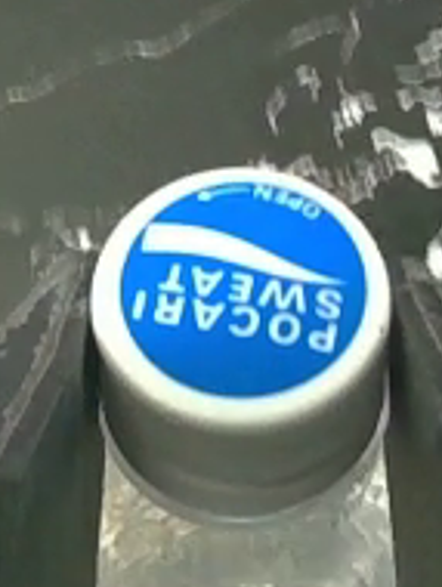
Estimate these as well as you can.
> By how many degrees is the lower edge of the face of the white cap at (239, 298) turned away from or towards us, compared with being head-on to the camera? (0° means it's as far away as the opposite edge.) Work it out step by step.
Normal (right, down, forward): [-0.07, -0.42, -0.90]
Result: 25 degrees towards
